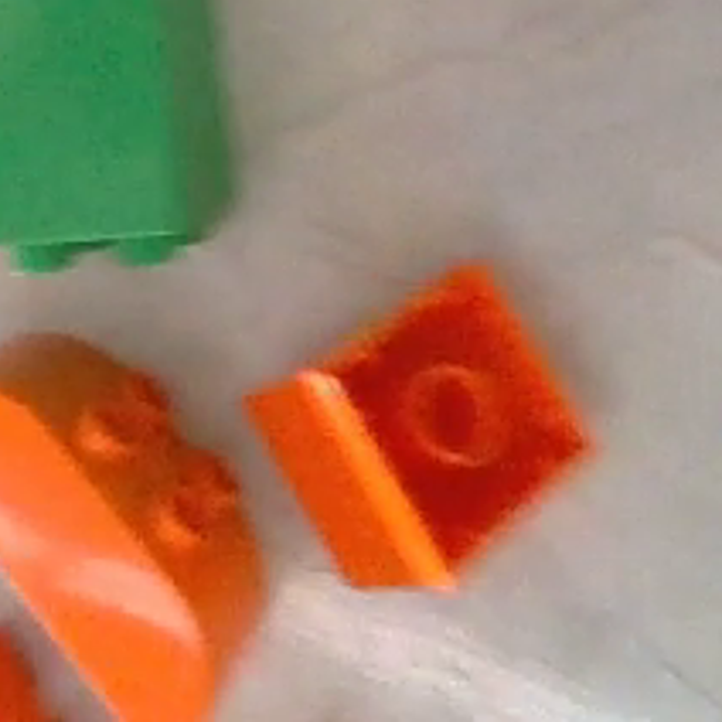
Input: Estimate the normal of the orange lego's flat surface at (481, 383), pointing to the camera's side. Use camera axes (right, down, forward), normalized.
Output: [0.42, -0.14, -0.90]
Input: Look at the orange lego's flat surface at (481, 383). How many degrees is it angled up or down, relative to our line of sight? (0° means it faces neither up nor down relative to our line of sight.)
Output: 9 deg up
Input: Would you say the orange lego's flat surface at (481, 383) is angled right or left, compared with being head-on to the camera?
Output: Right
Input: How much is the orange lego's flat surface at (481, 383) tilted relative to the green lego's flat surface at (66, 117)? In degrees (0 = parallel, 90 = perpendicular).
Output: 42 deg
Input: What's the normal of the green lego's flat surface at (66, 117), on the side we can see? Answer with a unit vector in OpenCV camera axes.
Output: [-0.18, 0.24, -0.95]
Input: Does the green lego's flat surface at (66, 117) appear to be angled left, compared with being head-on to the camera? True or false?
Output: True
